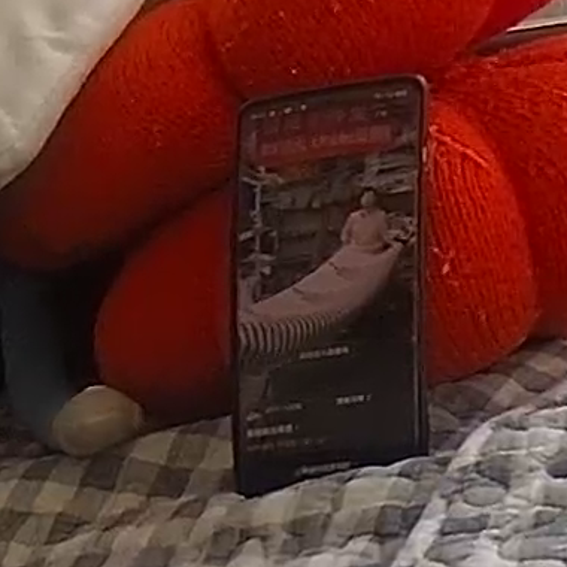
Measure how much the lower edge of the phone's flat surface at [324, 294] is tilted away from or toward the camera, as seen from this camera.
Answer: 10° toward the camera
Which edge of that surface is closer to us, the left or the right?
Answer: The right edge
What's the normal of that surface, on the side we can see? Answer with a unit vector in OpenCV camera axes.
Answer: x=-0.32, y=-0.18, z=-0.93
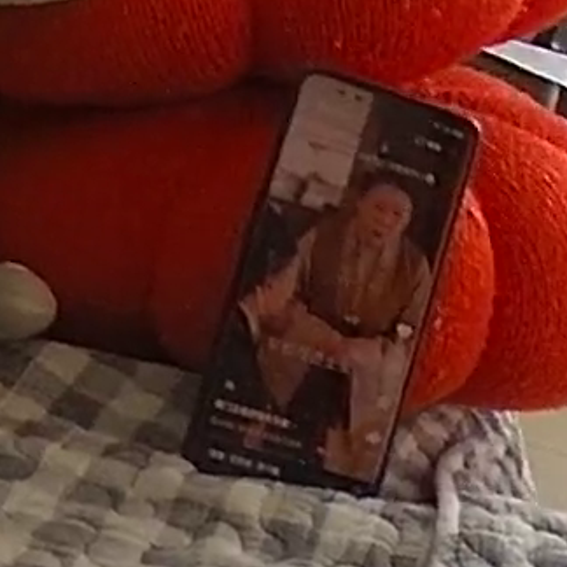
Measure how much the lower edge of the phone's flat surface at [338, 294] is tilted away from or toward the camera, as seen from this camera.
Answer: 7° toward the camera
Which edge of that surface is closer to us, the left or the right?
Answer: The left edge
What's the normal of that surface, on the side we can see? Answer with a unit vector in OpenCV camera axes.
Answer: x=0.18, y=-0.13, z=-0.98
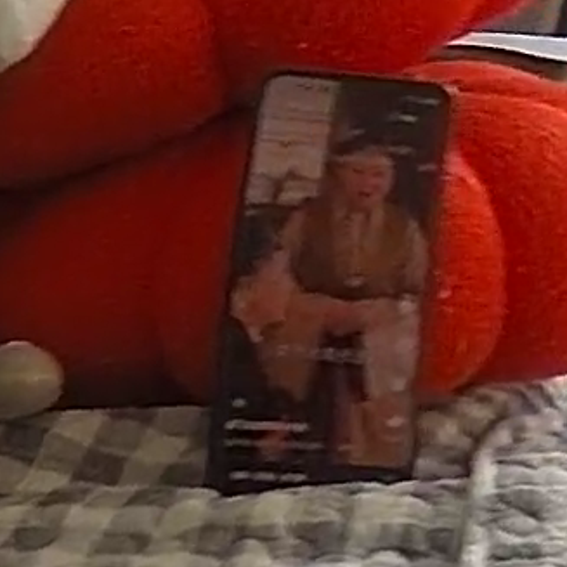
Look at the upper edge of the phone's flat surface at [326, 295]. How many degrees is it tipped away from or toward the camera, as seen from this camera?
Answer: 13° away from the camera
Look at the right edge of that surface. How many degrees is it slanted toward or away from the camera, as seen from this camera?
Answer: 5° away from the camera
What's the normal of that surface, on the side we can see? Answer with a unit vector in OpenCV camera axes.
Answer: x=0.05, y=-0.23, z=-0.97
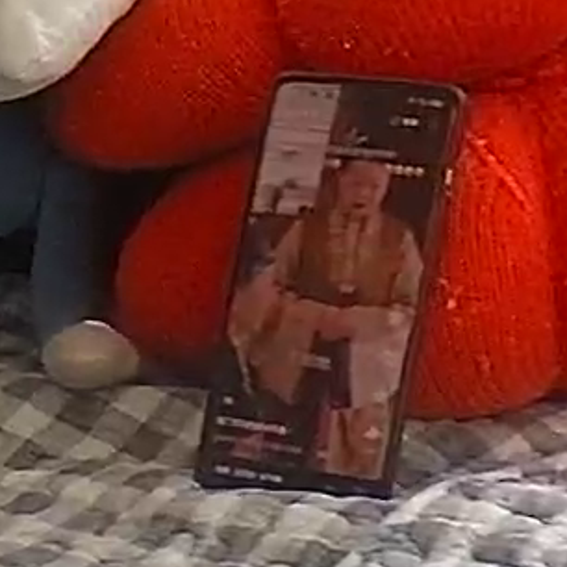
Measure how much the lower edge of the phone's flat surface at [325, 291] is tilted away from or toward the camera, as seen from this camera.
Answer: 11° toward the camera
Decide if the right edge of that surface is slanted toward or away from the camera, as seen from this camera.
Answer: Toward the camera
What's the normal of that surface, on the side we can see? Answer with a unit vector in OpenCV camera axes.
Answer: x=-0.40, y=-0.18, z=-0.90
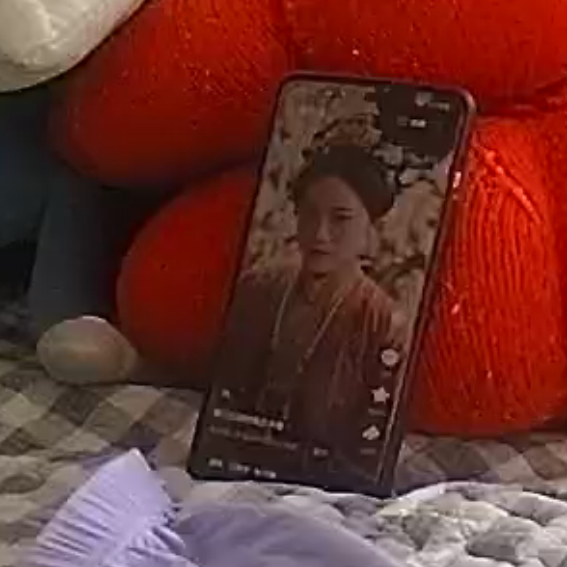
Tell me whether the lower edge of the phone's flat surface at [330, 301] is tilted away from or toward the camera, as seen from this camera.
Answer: Toward the camera
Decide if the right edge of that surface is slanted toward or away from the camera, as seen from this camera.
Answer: Toward the camera
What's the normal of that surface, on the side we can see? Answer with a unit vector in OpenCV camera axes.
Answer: x=-0.40, y=-0.26, z=-0.88
